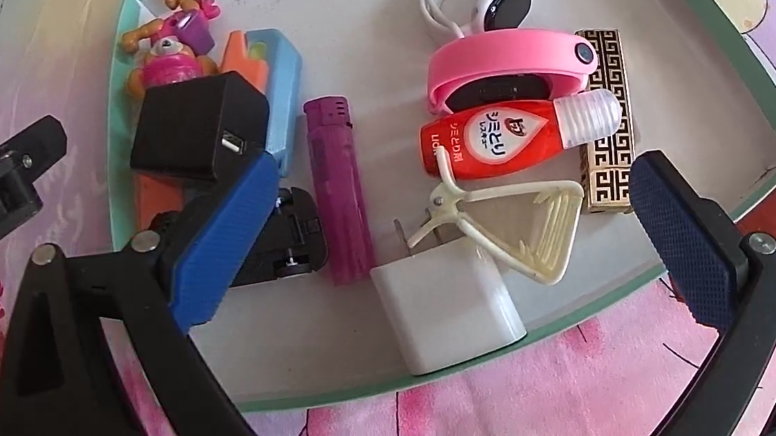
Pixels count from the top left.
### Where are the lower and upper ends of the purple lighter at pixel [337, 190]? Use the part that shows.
[358, 283] and [320, 97]

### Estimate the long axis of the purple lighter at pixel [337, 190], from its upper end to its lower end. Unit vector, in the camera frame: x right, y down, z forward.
(0.23, 0.96, -0.16)

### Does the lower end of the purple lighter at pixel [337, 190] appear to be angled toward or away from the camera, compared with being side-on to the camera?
Toward the camera

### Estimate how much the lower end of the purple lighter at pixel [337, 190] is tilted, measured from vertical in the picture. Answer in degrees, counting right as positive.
12

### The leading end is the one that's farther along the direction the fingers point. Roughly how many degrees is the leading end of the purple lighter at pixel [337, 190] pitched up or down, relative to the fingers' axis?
Up by 42 deg

